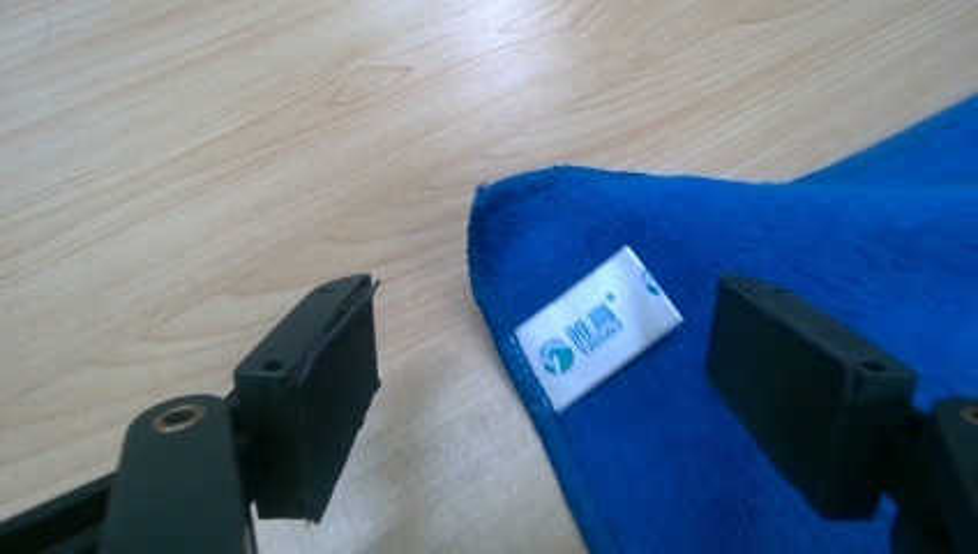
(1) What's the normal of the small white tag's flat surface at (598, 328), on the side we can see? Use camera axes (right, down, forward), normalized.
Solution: [-0.08, -0.40, -0.91]
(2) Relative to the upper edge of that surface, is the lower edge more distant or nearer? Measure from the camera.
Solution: nearer
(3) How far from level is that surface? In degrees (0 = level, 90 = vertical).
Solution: 6°
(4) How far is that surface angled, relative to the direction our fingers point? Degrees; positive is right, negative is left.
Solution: -6
